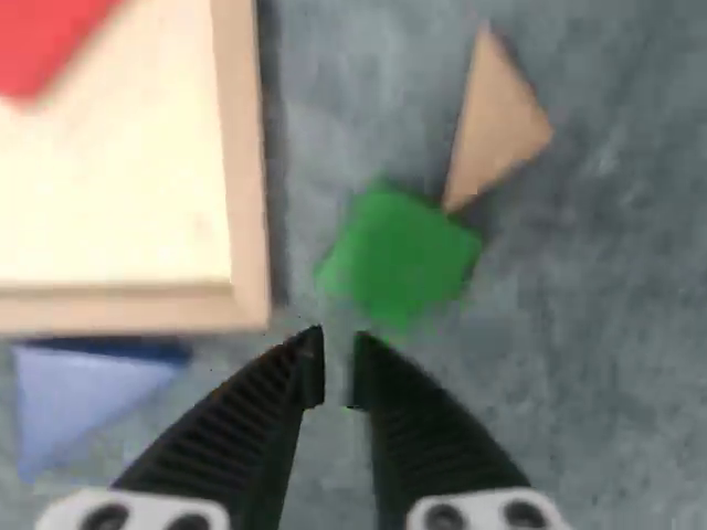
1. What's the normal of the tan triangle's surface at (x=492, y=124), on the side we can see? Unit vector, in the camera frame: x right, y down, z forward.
x=-0.01, y=0.22, z=-0.97
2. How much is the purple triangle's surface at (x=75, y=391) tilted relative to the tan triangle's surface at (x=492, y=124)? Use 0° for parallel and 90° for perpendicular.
9 degrees.
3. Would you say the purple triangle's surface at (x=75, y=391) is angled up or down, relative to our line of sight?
Down.
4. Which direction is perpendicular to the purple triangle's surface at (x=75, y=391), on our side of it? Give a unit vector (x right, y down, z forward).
x=0.01, y=0.37, z=-0.93
